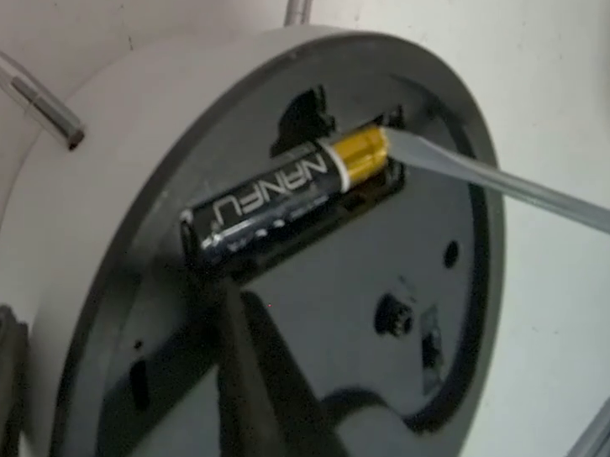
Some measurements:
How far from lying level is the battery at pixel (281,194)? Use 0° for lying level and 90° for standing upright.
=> 3 deg.
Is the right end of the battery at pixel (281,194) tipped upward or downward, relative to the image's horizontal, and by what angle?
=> 29 deg upward.
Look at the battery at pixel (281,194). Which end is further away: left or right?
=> The right end.
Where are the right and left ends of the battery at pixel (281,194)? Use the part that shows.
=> (385,135) and (183,249)
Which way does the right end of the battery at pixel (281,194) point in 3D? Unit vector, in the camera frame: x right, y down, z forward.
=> x=0.62, y=-0.40, z=0.67
